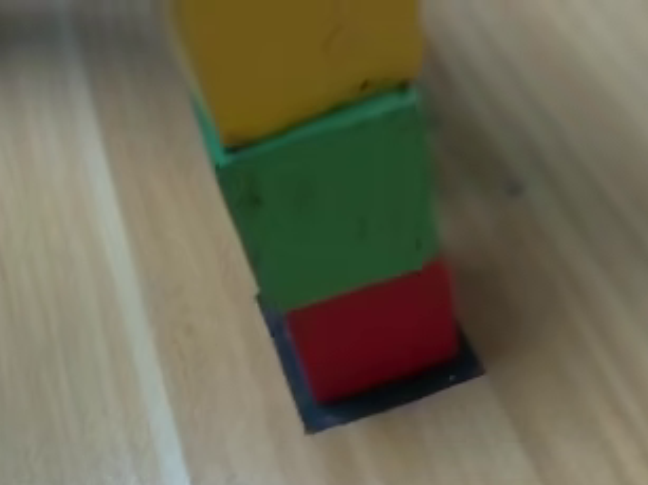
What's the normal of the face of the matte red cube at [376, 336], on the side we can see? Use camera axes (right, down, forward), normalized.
[0.26, 0.63, -0.74]
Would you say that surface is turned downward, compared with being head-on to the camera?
Yes.
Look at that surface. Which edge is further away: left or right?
Right.
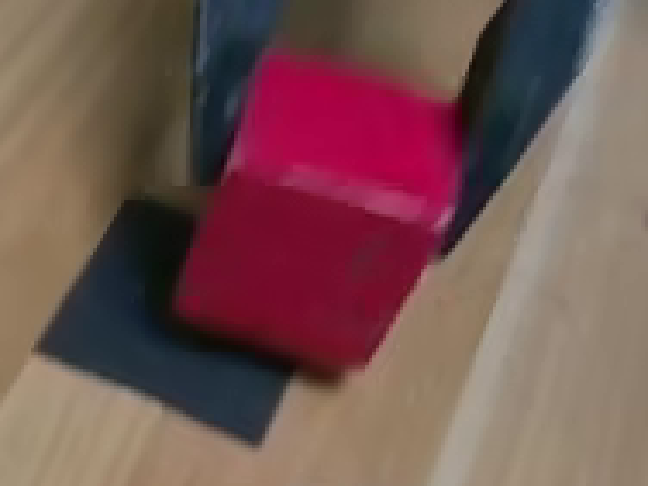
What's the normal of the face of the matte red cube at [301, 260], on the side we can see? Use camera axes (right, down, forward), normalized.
[-0.18, 0.63, -0.76]
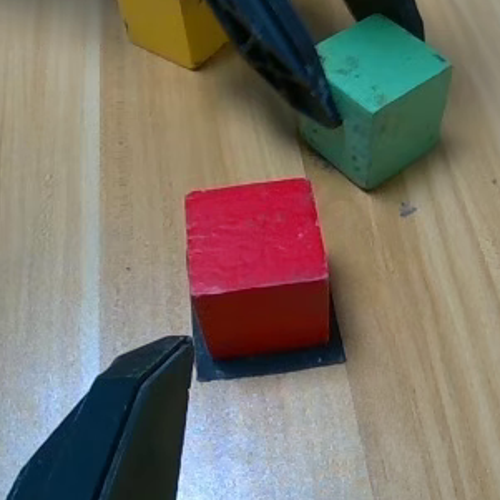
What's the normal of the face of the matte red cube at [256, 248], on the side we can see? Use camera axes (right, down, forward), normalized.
[-0.09, -0.60, -0.80]
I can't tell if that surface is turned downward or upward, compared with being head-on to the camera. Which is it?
Up.
